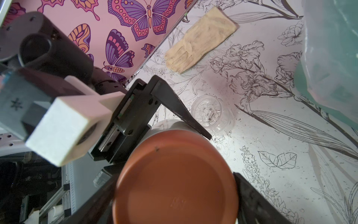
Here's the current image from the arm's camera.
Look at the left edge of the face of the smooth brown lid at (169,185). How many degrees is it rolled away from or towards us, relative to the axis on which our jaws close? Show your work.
Normal (right, down, forward): [0.07, 0.06, -1.00]
Line between the fingertips: [1.00, 0.01, 0.02]
Result: Towards by 3 deg.
